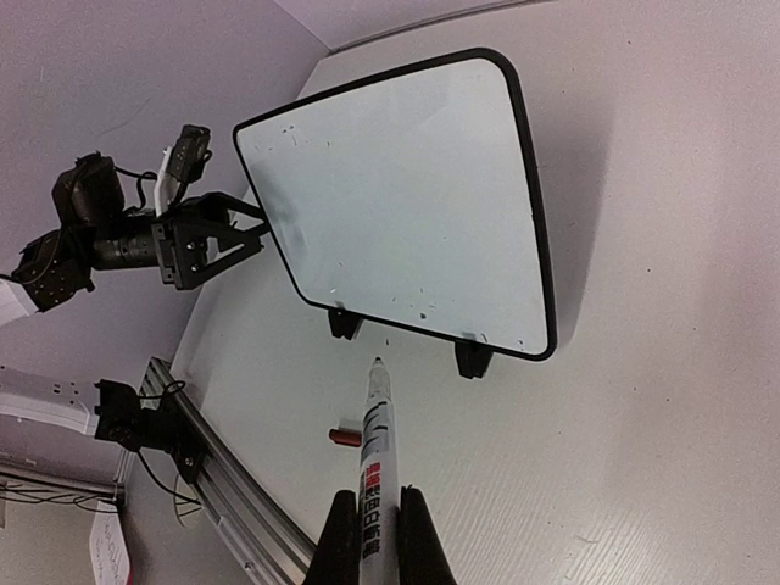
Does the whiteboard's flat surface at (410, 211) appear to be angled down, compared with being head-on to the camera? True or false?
True.
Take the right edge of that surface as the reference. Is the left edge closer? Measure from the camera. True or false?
False.
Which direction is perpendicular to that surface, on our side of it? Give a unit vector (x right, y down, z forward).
x=-0.62, y=0.54, z=-0.57
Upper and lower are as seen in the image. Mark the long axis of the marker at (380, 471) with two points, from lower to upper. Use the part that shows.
(379, 584) and (380, 357)
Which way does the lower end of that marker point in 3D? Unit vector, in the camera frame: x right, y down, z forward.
x=0.02, y=0.31, z=-0.95
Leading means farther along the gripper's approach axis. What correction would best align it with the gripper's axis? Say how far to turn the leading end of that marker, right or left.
0 deg.
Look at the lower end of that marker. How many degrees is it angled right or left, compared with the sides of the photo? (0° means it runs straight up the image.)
0 deg.
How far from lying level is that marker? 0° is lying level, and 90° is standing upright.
34 deg.
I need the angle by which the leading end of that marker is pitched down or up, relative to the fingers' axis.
Down by 8 deg.
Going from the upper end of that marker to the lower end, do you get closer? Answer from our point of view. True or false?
True.
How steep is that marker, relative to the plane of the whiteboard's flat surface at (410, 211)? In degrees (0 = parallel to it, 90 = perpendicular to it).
44 deg.
